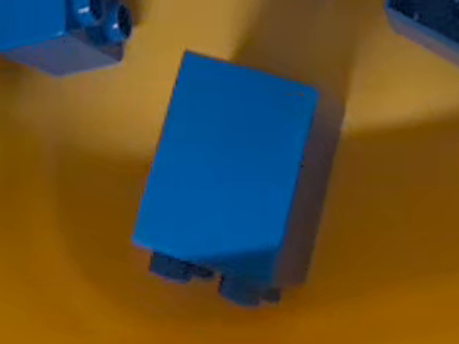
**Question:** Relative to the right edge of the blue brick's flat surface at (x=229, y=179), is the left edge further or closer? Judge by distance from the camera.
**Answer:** Further

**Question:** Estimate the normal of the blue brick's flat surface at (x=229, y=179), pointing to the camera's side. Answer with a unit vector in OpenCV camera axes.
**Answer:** (-0.30, -0.08, -0.95)

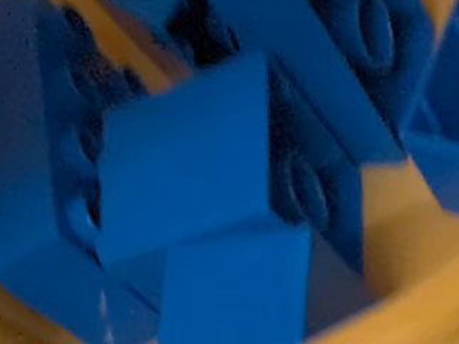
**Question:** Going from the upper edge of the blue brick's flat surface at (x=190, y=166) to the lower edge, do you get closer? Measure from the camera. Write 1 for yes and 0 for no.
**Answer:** 1

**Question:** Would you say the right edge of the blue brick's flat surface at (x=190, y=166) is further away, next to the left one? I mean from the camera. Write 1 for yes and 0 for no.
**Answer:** 0

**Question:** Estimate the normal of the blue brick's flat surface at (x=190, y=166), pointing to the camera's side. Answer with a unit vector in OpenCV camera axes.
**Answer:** (-0.58, -0.56, -0.59)

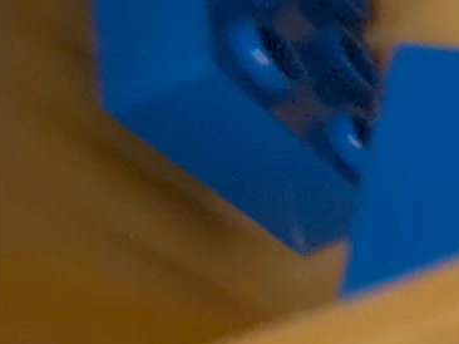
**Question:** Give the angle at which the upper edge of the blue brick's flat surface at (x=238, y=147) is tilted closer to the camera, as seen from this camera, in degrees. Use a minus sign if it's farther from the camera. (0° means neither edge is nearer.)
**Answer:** 45

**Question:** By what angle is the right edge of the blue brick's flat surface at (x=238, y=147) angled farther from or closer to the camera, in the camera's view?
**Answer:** Closer by 4°

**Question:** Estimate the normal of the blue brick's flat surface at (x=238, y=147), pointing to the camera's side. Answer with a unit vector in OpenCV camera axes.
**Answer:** (-0.04, 0.72, -0.69)

